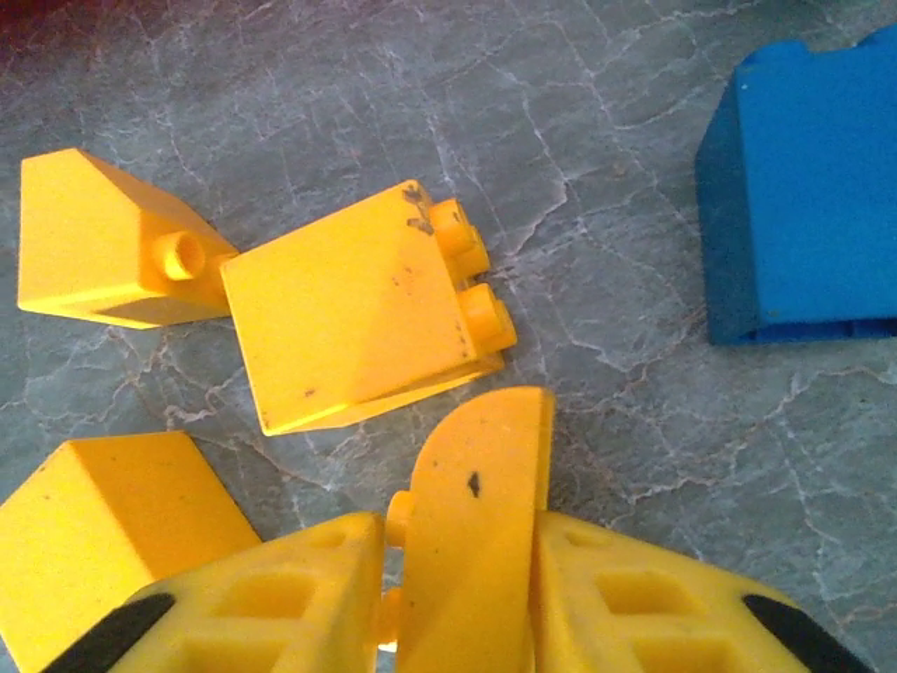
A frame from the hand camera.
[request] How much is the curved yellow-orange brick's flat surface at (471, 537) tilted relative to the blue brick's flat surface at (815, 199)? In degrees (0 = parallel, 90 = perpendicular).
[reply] 13 degrees.
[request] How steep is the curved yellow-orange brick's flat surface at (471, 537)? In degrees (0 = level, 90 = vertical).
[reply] 12 degrees.
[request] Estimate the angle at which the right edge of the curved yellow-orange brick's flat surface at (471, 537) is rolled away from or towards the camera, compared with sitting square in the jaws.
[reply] Towards by 5 degrees.
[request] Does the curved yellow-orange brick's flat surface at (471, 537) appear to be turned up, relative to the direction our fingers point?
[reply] Yes.
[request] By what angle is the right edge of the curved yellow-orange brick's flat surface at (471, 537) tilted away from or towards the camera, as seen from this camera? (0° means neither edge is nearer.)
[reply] Towards by 4 degrees.
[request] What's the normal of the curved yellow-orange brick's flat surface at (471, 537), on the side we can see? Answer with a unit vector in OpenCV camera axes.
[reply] (-0.10, -0.25, -0.96)
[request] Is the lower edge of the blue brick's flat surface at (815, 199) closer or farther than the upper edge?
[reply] Closer.
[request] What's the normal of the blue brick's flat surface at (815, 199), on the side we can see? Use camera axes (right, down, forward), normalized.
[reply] (-0.28, -0.11, -0.95)
